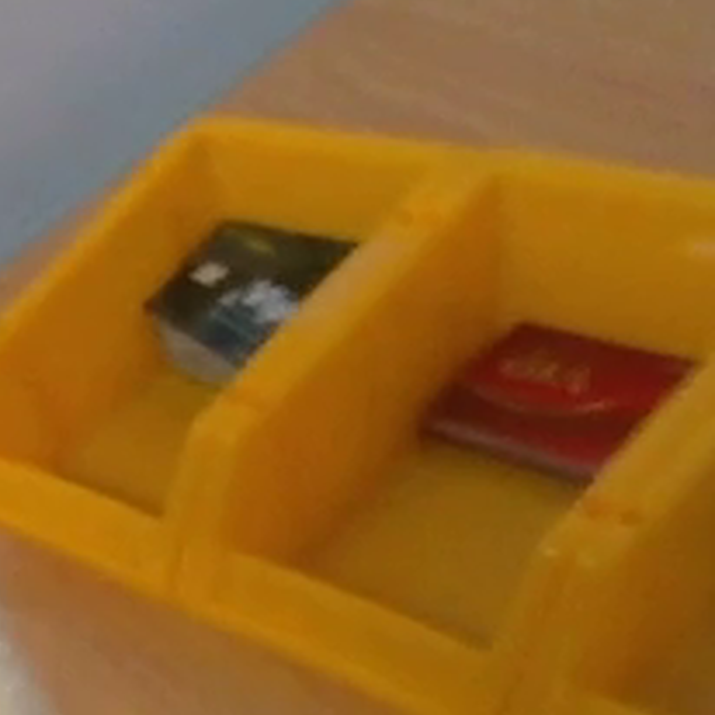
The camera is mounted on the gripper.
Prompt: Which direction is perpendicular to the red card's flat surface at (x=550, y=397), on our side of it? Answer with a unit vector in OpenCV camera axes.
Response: [-0.16, -0.69, -0.71]

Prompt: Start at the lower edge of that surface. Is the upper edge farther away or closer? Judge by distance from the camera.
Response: Farther away

